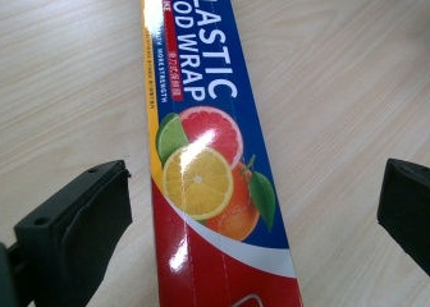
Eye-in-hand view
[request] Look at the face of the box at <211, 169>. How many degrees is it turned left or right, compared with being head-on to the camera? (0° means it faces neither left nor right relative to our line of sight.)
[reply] 6° right
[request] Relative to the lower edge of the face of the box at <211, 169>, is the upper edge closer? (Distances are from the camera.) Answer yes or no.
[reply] no
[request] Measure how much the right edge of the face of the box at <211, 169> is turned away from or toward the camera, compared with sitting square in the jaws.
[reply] 8° away
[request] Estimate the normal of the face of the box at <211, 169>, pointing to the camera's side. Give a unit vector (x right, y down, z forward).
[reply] [0.10, -0.38, -0.92]
